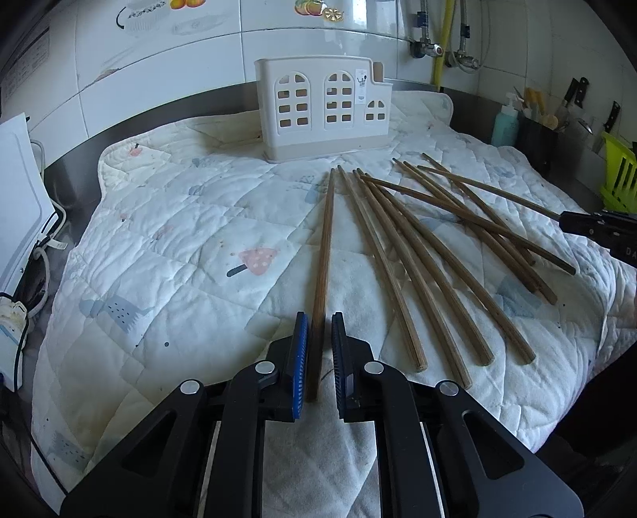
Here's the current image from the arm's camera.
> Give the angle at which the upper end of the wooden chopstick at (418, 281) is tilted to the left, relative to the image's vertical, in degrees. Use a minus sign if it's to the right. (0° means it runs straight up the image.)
27
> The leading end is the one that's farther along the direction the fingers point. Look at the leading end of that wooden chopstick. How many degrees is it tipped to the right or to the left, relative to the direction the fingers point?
left by 9 degrees
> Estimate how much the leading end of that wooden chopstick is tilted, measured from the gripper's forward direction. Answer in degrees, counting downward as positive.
-28
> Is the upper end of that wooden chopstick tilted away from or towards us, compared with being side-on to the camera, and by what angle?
away by 42 degrees
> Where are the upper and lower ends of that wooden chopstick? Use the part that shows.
(357, 177) and (466, 389)
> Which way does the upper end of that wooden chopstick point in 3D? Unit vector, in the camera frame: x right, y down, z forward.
x=-0.14, y=-0.69, z=0.71
